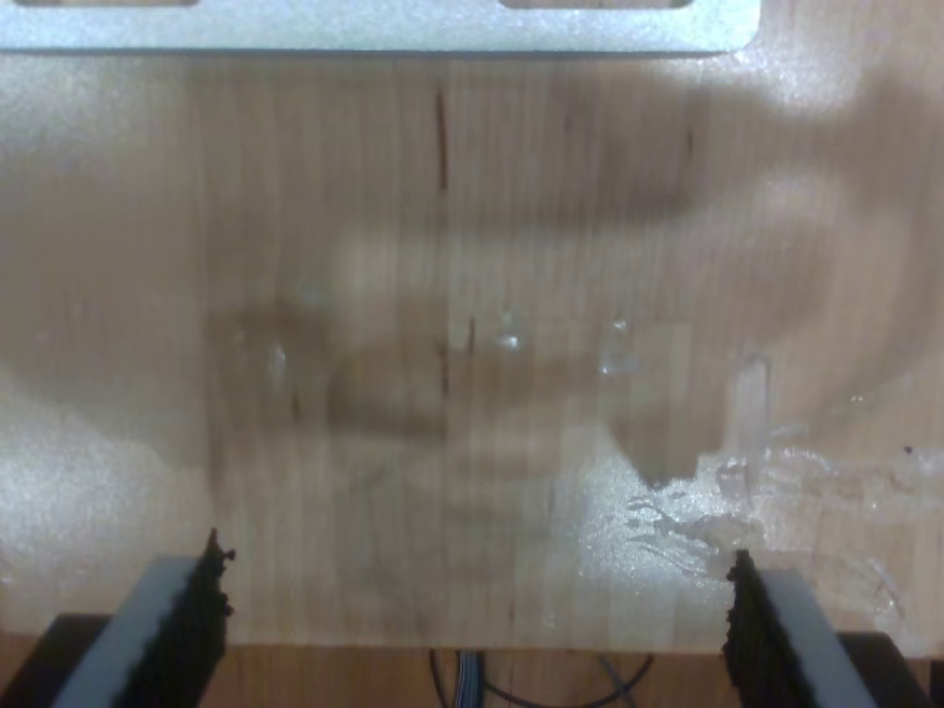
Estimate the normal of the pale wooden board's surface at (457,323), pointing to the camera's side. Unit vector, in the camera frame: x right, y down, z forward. [-0.01, 0.27, -0.96]
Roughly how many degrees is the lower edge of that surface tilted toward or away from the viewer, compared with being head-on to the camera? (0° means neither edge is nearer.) 14° away
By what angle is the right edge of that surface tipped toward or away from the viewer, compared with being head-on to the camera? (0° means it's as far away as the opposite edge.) 2° toward
